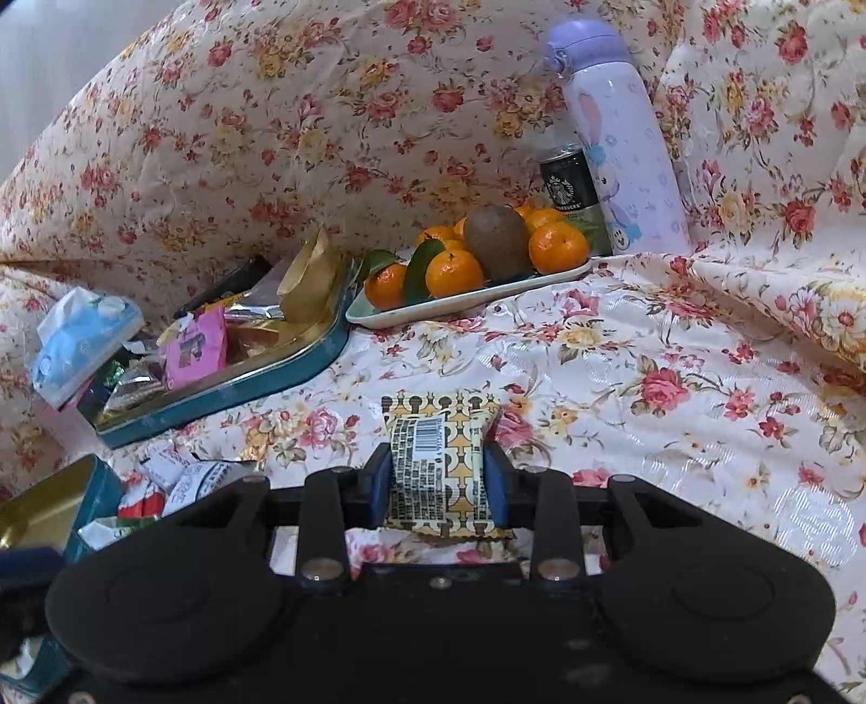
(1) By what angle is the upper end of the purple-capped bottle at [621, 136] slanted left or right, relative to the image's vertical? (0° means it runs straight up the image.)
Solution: 18 deg left
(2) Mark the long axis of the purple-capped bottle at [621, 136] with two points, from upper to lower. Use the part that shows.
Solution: [573, 18] and [653, 259]
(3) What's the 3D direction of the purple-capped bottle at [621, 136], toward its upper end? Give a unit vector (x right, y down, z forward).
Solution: (-0.31, -0.91, -0.27)
